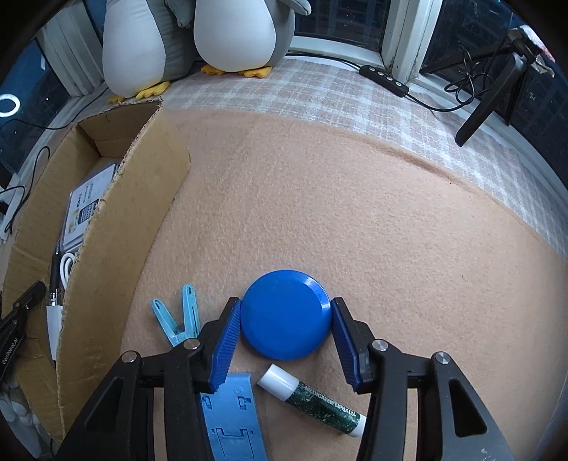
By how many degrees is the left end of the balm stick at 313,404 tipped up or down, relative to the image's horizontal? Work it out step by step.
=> Ends: left 264,373; right 366,429
Result: up by 29 degrees
